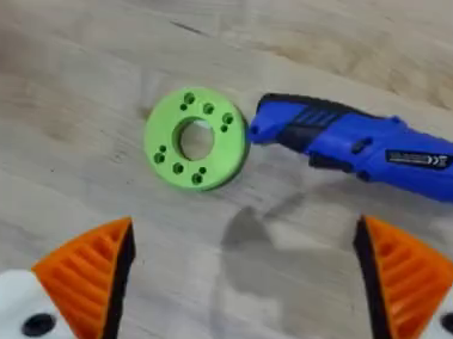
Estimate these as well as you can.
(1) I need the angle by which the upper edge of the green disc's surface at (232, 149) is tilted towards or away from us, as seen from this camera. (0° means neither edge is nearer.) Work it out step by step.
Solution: Normal (right, down, forward): x=-0.18, y=-0.06, z=-0.98
Result: Away by 6 degrees.
